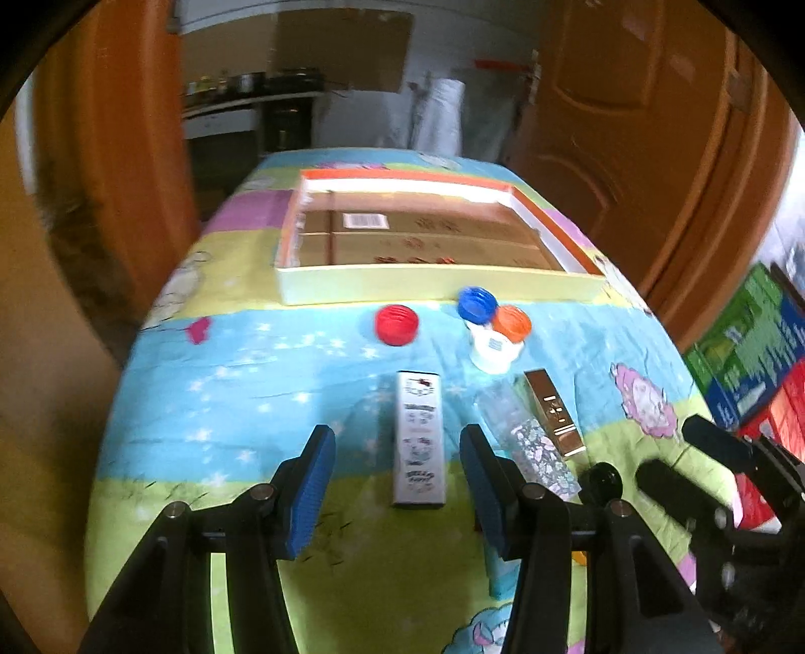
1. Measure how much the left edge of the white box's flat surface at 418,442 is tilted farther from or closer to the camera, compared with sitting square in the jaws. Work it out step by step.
Normal (right, down, forward): [0.16, -0.68, -0.72]
Line between the fingertips: [1.00, 0.01, 0.02]
Result: Closer to the camera by 8 degrees.
